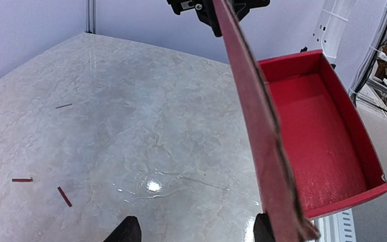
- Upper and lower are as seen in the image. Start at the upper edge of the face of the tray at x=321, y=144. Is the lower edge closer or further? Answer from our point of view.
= Closer.
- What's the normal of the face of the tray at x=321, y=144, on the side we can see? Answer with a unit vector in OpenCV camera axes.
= (-0.30, -0.53, -0.79)
